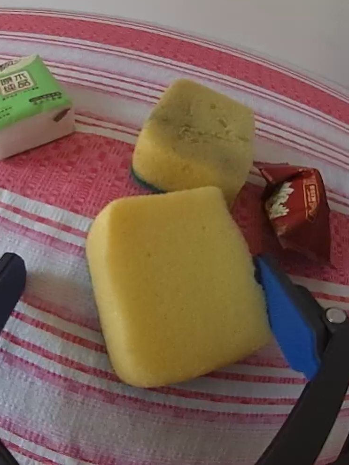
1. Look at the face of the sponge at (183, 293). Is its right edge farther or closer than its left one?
farther
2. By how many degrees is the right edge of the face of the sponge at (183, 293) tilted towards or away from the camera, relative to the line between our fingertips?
8° away
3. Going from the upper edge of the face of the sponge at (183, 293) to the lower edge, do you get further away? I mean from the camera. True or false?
false
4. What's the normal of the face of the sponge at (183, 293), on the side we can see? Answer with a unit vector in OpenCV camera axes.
(0.27, -0.39, -0.88)
